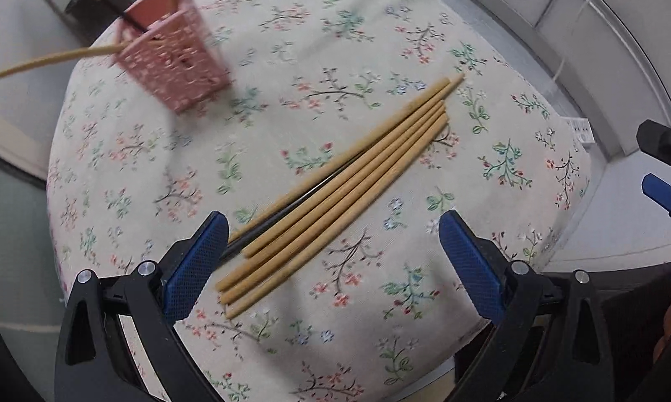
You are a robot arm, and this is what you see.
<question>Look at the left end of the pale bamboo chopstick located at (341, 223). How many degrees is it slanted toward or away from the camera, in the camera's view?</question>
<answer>1 deg toward the camera</answer>
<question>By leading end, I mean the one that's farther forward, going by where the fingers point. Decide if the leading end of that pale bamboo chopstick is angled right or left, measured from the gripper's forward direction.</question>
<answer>right</answer>
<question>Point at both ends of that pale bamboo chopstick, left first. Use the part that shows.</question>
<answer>(226, 317) and (447, 116)</answer>
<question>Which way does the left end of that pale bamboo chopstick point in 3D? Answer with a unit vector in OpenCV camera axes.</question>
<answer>x=-0.73, y=0.68, z=-0.05</answer>
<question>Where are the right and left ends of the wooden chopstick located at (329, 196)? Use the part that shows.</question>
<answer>(441, 100) and (214, 285)</answer>
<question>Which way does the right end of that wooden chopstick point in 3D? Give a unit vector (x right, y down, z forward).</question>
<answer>x=0.77, y=-0.64, z=0.06</answer>
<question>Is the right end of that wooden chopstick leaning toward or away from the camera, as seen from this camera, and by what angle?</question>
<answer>4 deg away from the camera</answer>
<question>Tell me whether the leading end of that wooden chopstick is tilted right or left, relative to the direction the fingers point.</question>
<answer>right</answer>
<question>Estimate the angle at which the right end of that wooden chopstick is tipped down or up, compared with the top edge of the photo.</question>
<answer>39 deg up</answer>
